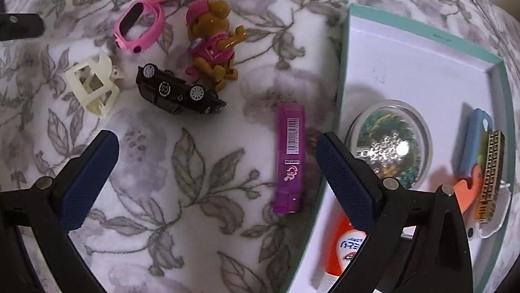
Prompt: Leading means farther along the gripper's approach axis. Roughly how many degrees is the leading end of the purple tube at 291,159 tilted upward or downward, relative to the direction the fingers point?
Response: 45° upward

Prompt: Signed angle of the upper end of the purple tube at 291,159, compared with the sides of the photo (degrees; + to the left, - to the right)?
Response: -2

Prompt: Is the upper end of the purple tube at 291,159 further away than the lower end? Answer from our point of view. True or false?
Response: true

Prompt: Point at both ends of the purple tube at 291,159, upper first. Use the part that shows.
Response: 292,103 and 287,214

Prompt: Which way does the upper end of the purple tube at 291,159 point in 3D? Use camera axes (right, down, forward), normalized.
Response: [0.05, -0.98, 0.18]

